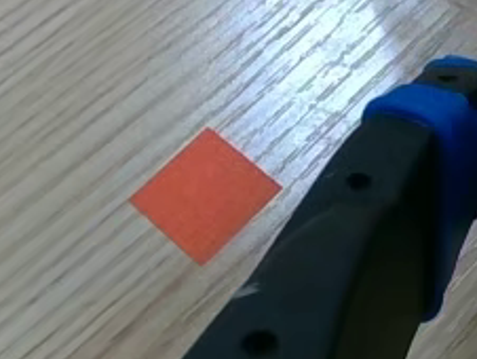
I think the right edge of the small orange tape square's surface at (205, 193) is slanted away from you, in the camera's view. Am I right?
No
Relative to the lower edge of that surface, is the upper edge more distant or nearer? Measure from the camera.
More distant
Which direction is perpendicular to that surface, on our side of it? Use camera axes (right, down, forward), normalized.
x=-0.20, y=-0.36, z=-0.91
